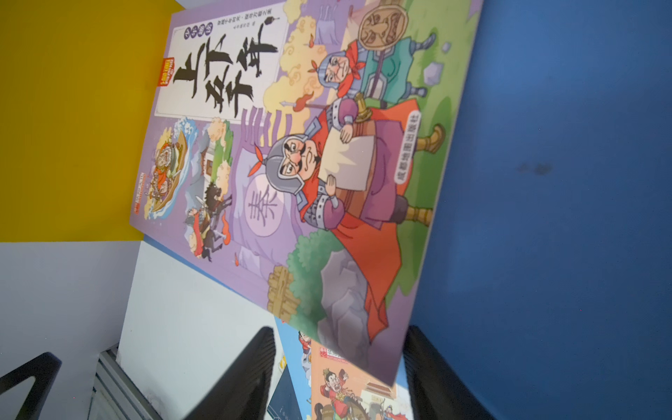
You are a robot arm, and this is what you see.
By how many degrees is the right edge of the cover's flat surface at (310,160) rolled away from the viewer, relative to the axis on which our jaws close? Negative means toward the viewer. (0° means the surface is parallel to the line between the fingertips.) -28
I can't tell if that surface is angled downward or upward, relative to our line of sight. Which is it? Up
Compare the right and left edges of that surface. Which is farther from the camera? Left
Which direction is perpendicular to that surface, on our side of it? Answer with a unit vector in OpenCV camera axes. [-0.47, -0.10, -0.88]
